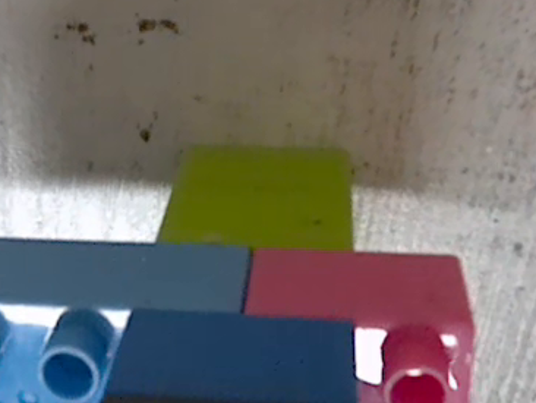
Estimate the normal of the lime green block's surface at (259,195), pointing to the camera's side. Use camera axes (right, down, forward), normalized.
[0.02, -0.86, -0.51]
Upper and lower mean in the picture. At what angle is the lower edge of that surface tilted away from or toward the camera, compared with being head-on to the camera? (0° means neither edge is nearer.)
Toward the camera by 60 degrees
